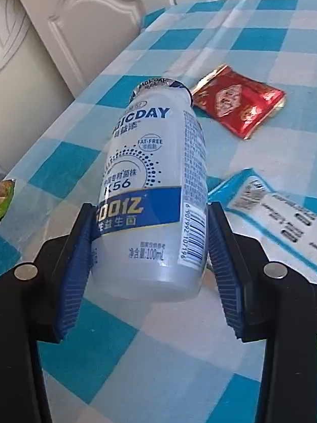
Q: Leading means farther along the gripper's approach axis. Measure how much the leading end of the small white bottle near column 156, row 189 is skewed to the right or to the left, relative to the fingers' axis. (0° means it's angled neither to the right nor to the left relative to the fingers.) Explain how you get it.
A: Ends: upper column 163, row 77; lower column 148, row 301
Axis, lower to upper (right, down, forward): x=0.05, y=-0.90, z=0.43
Fingers: x=-0.01, y=-0.49, z=0.87
Result: right by 4°
